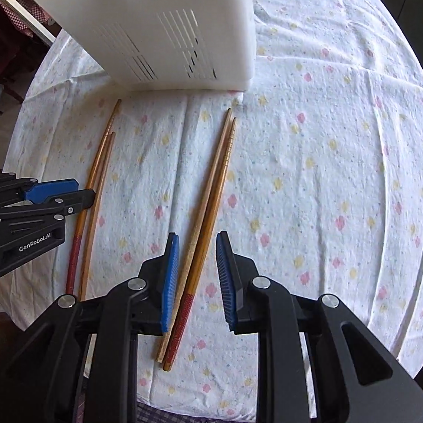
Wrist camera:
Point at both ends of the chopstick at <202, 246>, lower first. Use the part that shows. <165, 370> and <235, 118>
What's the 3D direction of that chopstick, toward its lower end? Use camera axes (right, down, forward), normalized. x=-0.25, y=0.96, z=-0.08
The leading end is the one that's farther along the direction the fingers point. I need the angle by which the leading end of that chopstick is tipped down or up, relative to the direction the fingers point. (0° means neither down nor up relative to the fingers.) up by 65°
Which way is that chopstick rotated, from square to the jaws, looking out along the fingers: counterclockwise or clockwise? clockwise
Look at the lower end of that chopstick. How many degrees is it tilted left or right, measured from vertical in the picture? left by 16°
